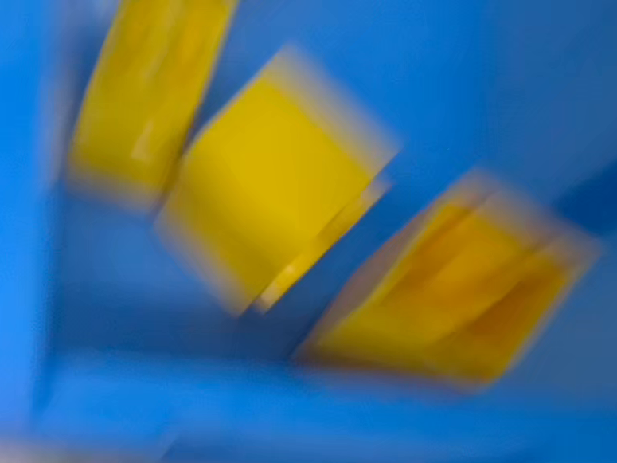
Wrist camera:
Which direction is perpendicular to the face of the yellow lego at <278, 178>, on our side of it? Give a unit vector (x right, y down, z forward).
[0.43, -0.41, -0.80]
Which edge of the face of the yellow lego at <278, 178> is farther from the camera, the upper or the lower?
Upper
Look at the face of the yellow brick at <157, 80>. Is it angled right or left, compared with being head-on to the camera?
Right
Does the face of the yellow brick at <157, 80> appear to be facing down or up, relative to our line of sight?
Up
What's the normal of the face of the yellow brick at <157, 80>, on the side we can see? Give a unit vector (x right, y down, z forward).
[0.35, -0.42, -0.84]
